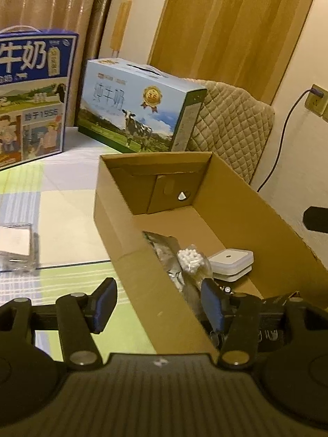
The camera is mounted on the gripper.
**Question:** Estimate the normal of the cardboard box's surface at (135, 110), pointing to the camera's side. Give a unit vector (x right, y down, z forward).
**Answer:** (-0.46, 0.48, -0.75)

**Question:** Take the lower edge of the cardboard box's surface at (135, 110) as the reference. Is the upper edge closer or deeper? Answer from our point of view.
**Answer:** closer

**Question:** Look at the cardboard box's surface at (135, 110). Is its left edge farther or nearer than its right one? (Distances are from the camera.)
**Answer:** farther

